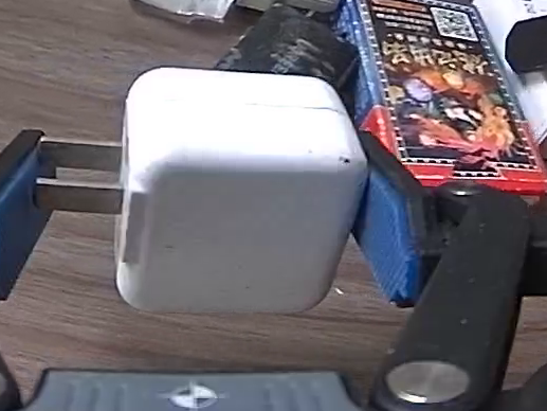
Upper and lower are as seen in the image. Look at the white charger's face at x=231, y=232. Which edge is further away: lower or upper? lower
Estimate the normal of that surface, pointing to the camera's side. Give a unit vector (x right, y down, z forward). x=0.11, y=0.65, z=-0.75
